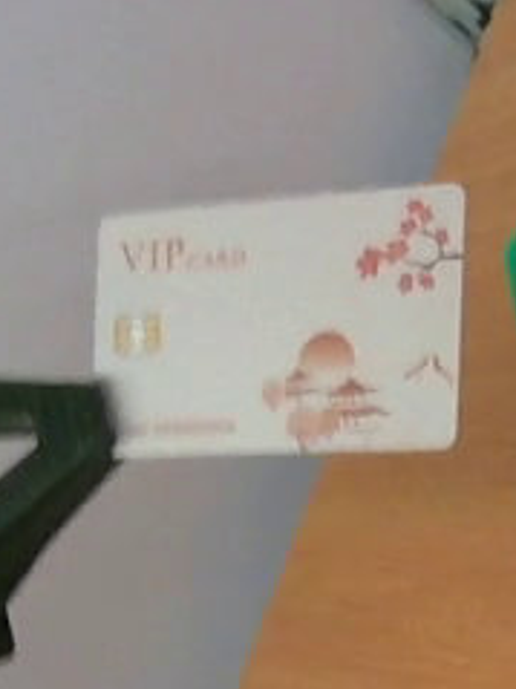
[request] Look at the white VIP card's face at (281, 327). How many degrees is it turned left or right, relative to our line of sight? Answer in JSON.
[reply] {"direction": "left", "degrees": 27}
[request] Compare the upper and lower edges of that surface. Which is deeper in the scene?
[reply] the upper edge
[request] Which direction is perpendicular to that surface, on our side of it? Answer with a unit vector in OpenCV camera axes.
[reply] [-0.45, -0.28, -0.85]
